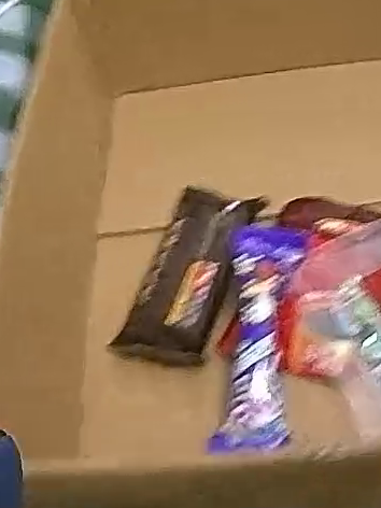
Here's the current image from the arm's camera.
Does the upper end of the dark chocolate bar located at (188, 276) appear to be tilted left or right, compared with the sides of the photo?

right

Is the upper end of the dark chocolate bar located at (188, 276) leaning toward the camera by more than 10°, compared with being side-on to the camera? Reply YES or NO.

NO

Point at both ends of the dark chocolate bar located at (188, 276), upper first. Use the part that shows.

(223, 182) and (154, 371)

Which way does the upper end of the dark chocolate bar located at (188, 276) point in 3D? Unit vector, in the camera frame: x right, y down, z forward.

[0.29, -0.79, 0.54]

